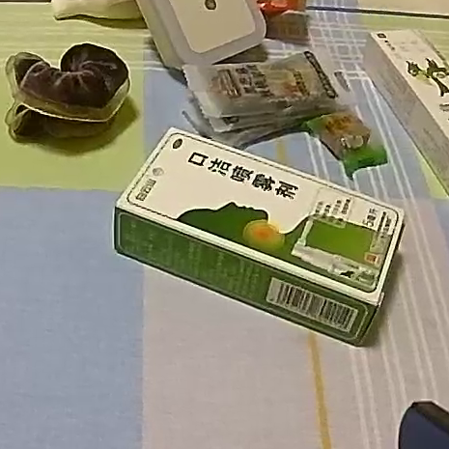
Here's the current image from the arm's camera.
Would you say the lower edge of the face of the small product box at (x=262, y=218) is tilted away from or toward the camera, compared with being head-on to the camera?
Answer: toward
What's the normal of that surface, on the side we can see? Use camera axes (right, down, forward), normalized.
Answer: x=0.10, y=-0.65, z=-0.75
